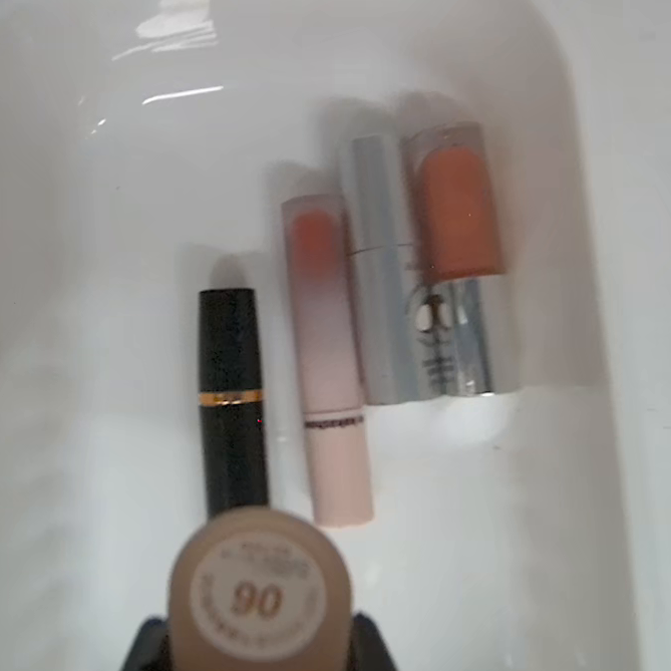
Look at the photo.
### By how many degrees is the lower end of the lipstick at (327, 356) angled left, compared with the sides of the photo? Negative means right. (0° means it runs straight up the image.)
-6

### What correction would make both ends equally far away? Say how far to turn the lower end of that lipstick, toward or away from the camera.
turn it 2° away from the camera

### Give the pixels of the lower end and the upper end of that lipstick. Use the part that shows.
(345, 526) and (310, 195)

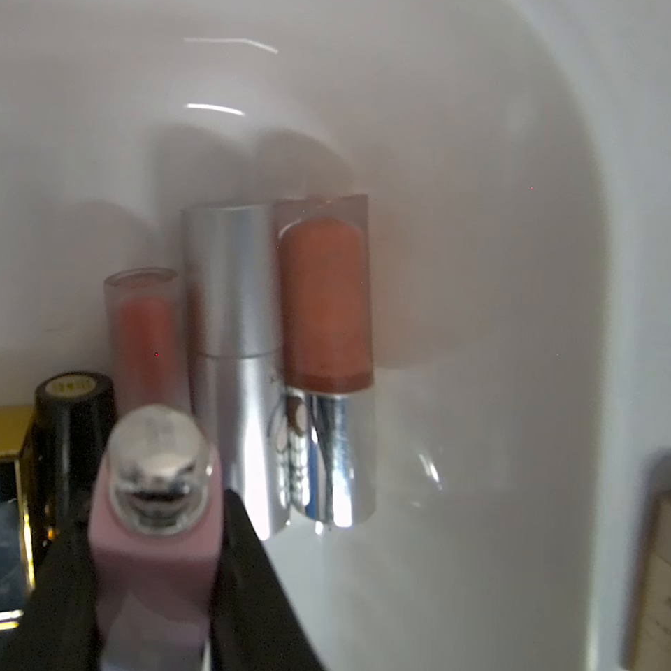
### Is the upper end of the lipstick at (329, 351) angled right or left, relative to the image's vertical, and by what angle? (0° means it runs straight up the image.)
2° left

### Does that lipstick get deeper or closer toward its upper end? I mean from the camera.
closer

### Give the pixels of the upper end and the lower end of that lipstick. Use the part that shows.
(324, 197) and (334, 525)

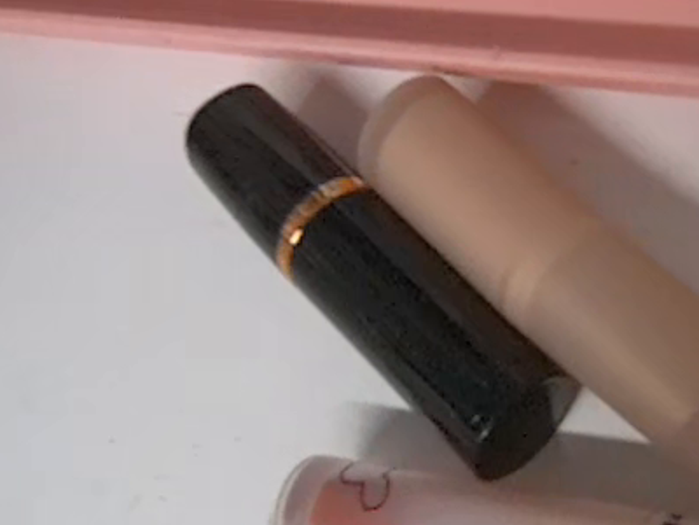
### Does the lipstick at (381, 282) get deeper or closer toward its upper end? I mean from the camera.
deeper

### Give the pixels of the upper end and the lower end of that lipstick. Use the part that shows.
(209, 99) and (539, 450)

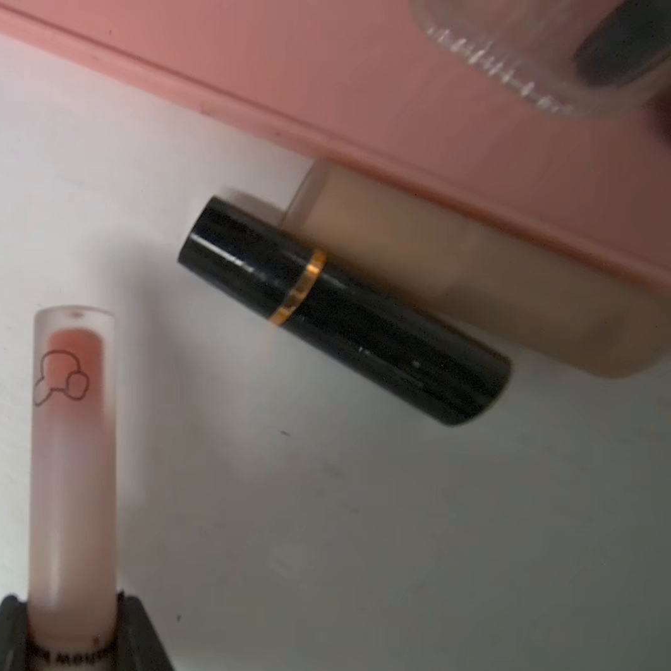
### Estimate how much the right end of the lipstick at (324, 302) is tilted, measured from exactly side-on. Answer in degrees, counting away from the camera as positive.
16

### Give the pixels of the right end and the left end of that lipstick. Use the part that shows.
(490, 404) and (195, 223)

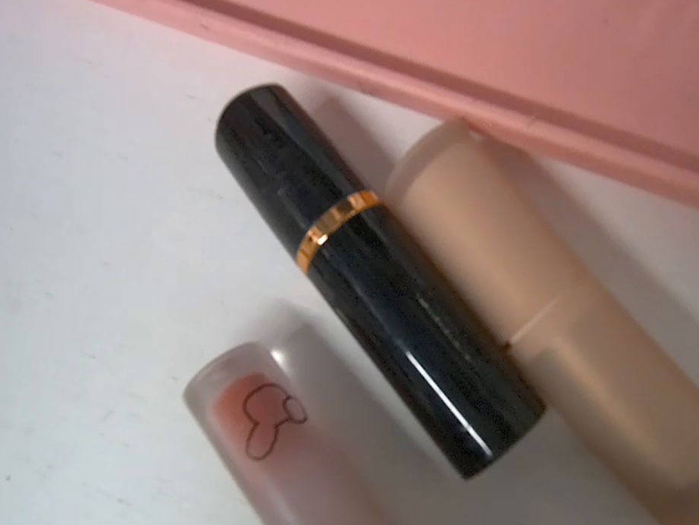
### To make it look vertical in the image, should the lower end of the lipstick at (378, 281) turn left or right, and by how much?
turn it 38° left

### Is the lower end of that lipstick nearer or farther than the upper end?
nearer

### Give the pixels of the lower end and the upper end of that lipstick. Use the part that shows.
(509, 448) and (235, 97)

